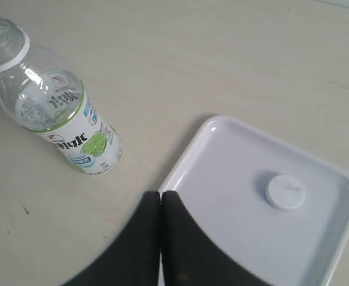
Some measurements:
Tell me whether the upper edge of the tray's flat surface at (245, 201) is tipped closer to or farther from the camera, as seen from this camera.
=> farther
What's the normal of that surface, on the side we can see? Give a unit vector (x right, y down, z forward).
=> x=-0.12, y=-0.40, z=-0.91
